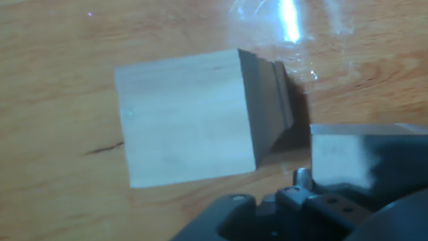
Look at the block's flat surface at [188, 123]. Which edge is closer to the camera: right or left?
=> the right edge
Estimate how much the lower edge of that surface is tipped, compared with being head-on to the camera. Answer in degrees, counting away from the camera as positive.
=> 8
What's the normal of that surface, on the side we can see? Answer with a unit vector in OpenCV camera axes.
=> x=-0.23, y=0.12, z=-0.97
